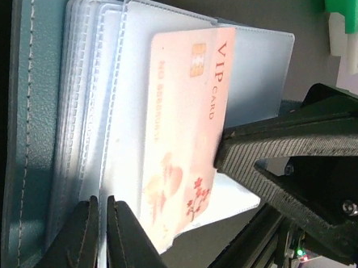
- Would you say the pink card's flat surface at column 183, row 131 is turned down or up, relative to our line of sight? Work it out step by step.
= Normal (right, down, forward): x=0.83, y=0.26, z=-0.50
Result: Down
